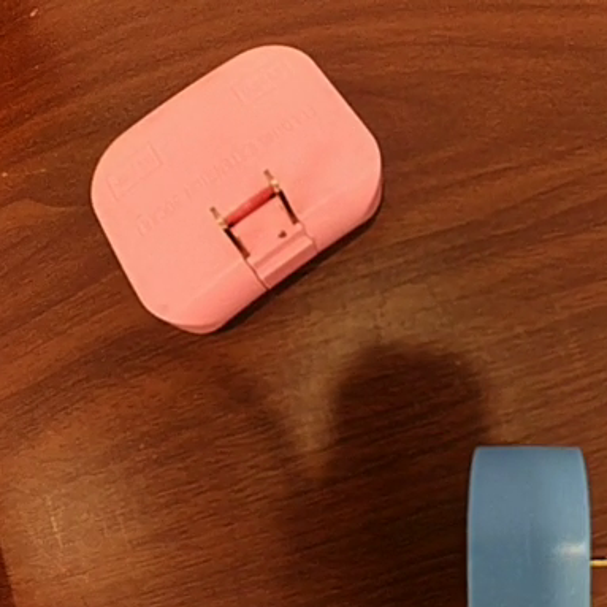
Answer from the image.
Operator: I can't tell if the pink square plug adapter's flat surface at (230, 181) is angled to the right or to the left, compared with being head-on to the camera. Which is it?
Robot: left
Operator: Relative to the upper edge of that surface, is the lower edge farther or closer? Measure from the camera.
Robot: closer
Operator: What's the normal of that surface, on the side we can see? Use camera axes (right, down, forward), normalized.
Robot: [-0.18, -0.20, -0.96]
